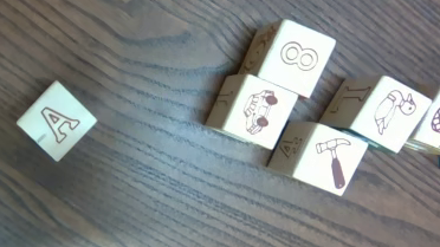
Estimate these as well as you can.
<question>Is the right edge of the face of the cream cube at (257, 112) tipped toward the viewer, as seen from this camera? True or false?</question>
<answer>false</answer>
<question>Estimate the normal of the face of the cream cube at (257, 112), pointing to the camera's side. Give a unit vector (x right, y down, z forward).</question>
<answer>(0.34, 0.05, -0.94)</answer>
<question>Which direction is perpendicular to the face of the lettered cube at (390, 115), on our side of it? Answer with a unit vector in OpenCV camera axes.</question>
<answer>(0.34, 0.04, -0.94)</answer>
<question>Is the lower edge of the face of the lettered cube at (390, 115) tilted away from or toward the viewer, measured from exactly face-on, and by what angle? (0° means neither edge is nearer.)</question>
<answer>away by 3 degrees</answer>
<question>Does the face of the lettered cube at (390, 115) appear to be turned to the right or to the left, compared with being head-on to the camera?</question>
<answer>right</answer>
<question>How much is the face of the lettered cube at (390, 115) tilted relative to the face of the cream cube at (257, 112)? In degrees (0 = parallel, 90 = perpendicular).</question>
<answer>1 degree</answer>
